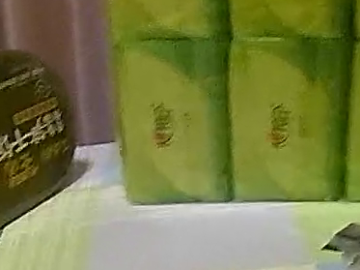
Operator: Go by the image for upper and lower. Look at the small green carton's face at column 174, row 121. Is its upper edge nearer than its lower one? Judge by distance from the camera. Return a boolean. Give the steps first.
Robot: Normal (right, down, forward): [-0.08, 0.30, -0.95]
Result: true
